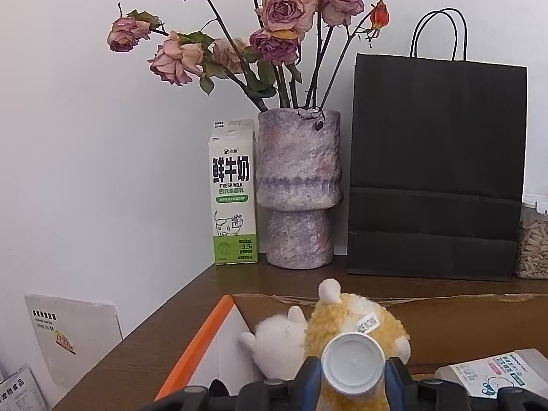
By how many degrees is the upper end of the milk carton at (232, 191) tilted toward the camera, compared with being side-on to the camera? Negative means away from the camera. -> 5
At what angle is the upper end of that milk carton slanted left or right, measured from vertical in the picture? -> 1° left
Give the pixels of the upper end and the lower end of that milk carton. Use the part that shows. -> (233, 120) and (234, 263)
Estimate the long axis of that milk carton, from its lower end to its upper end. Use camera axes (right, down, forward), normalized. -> (-0.01, -0.99, -0.13)
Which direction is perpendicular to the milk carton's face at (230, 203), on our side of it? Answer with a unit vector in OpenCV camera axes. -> (-0.04, 0.13, -0.99)
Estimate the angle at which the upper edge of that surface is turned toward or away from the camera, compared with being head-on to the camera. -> 7° toward
